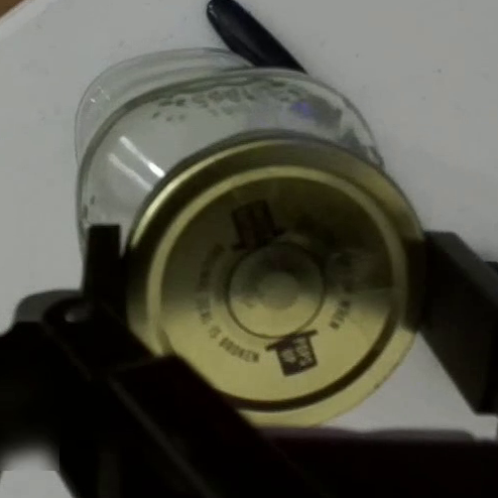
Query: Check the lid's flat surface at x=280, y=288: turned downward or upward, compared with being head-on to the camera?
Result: downward
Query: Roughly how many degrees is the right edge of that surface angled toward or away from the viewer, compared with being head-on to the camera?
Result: 13° away from the viewer
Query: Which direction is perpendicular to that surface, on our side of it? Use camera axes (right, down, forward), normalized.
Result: x=0.18, y=0.18, z=-0.97
